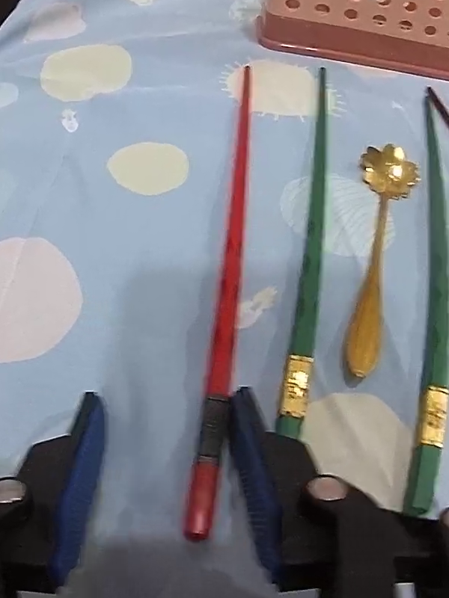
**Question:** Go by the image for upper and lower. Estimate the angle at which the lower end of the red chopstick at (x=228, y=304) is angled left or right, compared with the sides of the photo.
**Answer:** left by 6°

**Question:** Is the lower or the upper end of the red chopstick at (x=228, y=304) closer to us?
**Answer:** lower

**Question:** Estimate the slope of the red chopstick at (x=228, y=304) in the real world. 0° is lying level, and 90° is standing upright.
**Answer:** 1°

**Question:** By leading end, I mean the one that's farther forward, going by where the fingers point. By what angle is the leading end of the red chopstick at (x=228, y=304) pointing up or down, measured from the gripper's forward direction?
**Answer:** up by 38°

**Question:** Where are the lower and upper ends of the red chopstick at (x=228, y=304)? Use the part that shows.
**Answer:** (x=196, y=542) and (x=247, y=65)

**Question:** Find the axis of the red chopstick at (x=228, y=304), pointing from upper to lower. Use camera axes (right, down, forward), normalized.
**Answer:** (-0.09, 0.81, -0.59)

